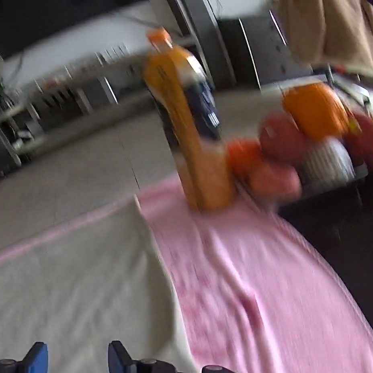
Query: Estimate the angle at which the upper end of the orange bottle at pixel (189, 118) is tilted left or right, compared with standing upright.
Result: Right by 1 deg.
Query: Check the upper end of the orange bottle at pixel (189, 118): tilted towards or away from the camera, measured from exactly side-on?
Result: Towards.
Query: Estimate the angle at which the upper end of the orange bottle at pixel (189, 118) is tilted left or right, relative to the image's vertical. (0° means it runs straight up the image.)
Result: Left by 16 deg.
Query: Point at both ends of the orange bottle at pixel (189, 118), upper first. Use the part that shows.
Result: (158, 29) and (210, 210)
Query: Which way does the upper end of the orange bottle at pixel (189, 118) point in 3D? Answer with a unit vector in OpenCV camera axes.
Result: x=-0.19, y=-0.86, z=-0.48
